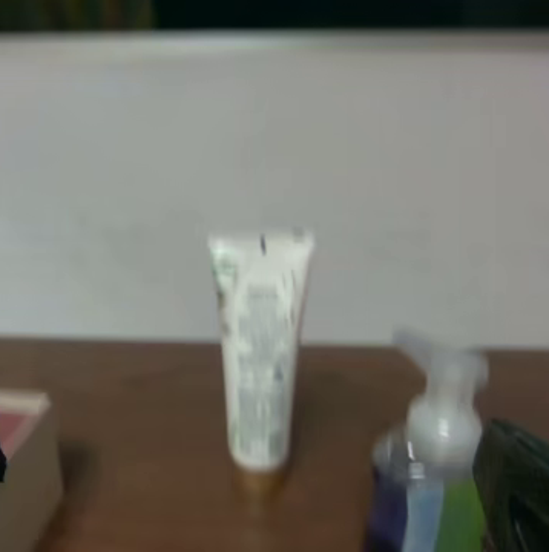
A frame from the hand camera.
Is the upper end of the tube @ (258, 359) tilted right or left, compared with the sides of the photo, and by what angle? 1 deg left.
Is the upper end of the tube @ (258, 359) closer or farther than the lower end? Closer.
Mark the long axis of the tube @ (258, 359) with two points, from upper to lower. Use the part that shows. (257, 232) and (259, 497)
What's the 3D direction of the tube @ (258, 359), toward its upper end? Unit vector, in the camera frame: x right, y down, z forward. x=0.00, y=-0.97, z=-0.26
